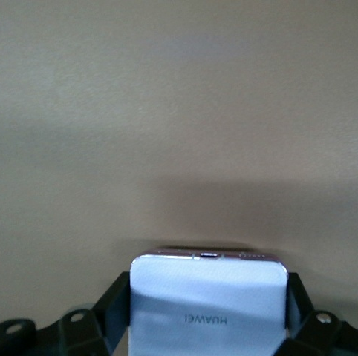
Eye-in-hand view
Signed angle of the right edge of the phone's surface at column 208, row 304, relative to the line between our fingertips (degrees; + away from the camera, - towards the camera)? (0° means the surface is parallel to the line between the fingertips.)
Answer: -1
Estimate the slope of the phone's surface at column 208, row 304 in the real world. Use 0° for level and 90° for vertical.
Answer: 7°.
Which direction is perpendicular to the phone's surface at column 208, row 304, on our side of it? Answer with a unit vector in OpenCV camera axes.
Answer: x=-0.19, y=-0.02, z=-0.98
